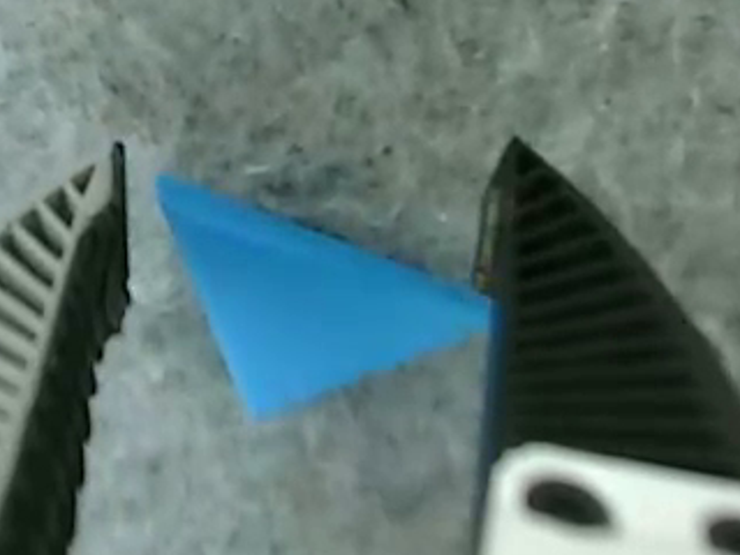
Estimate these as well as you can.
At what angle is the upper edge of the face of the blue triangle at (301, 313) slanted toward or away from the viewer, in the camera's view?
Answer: Toward by 25°
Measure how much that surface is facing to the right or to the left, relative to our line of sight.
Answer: Right by 1°
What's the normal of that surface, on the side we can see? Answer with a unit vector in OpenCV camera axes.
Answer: x=0.08, y=0.40, z=-0.91
